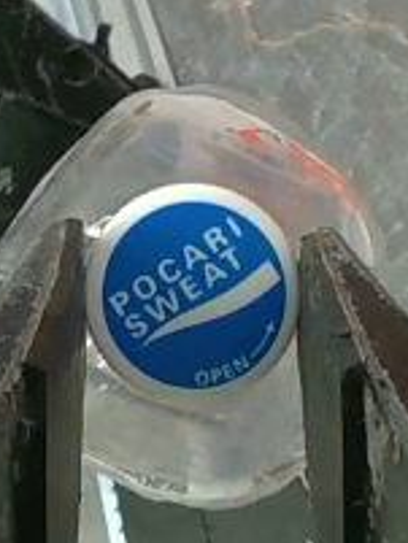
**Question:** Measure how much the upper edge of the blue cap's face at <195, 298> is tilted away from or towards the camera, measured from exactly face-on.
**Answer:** Towards by 4 deg

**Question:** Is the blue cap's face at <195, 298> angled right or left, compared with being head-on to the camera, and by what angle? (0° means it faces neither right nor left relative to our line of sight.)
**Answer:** 0 deg

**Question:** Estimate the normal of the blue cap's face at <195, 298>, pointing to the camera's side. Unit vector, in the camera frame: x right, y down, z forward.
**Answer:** x=0.02, y=0.05, z=-1.00

